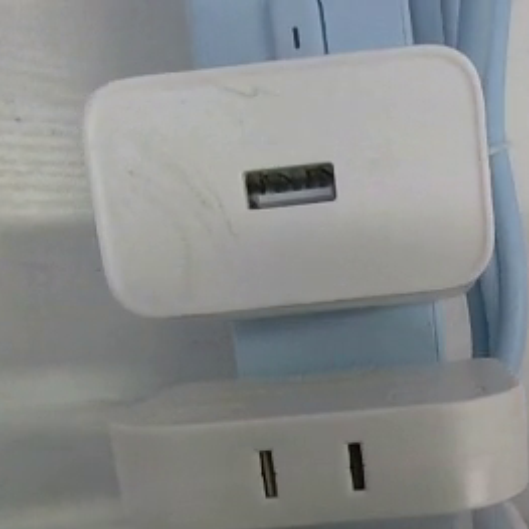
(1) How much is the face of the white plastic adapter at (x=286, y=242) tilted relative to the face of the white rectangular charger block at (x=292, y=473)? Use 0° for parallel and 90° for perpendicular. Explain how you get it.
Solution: Normal (right, down, forward): [-0.13, -0.10, -0.99]
Other normal: [-0.16, -0.06, -0.99]
Result: 3 deg
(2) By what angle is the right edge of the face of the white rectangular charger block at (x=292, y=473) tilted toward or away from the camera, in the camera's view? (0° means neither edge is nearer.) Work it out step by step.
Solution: Normal (right, down, forward): [-0.16, -0.06, -0.99]
Result: Toward by 8 deg
